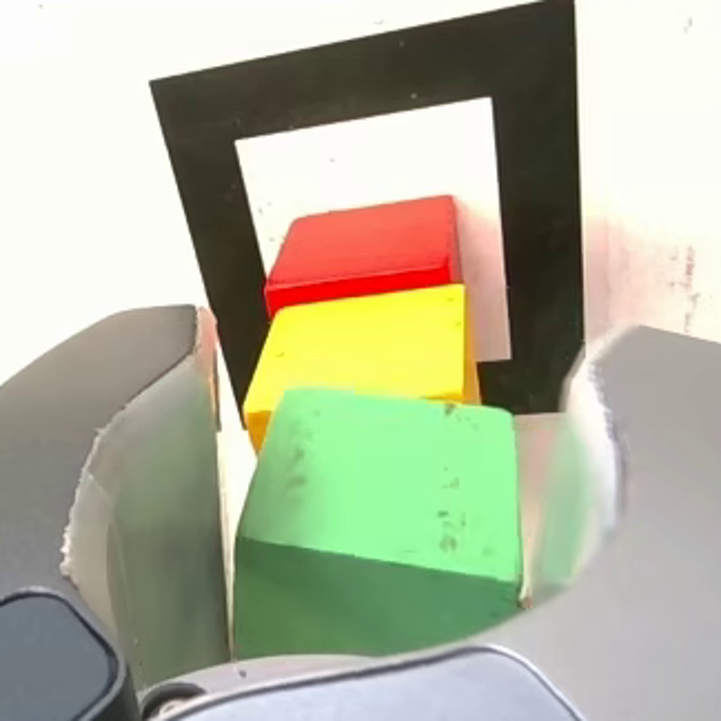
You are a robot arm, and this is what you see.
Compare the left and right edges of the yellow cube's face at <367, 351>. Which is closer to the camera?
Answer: right
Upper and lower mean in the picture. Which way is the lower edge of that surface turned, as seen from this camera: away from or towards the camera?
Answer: towards
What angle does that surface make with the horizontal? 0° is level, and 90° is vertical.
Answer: 86°
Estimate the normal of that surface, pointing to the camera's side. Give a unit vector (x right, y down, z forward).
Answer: [-0.16, -0.81, -0.56]
